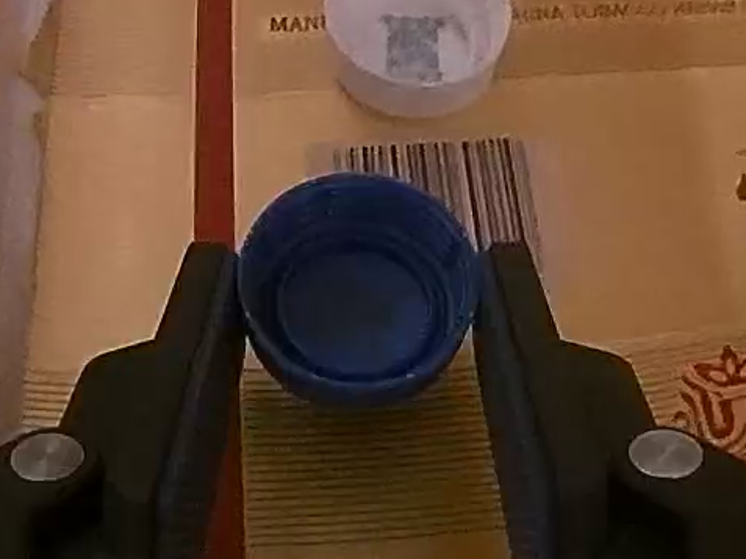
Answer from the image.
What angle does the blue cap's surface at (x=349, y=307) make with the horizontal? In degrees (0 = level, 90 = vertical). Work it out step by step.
Normal (right, down, forward): x=0.03, y=-0.44, z=-0.90
Up: x=0.03, y=-0.35, z=-0.94
Result: 6 degrees

